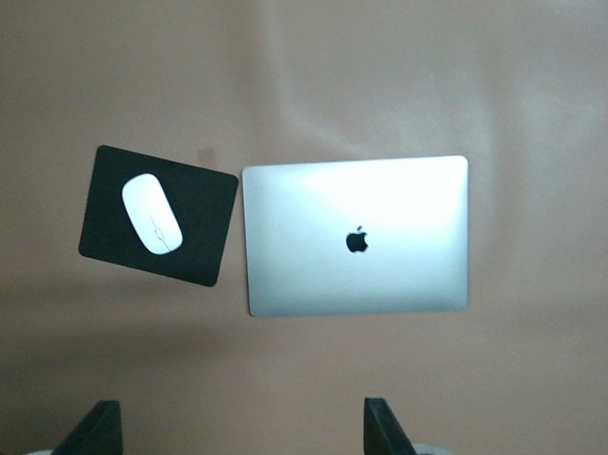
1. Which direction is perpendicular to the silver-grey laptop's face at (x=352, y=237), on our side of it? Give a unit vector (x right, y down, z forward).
x=0.03, y=0.05, z=-1.00
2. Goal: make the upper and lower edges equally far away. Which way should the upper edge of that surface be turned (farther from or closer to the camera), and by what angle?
turn it 4 deg farther from the camera
